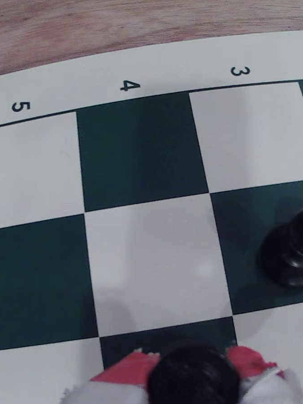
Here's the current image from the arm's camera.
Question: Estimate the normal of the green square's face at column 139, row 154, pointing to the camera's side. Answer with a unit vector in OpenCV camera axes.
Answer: x=-0.04, y=-0.40, z=-0.91

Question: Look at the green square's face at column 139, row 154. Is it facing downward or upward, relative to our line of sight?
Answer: up

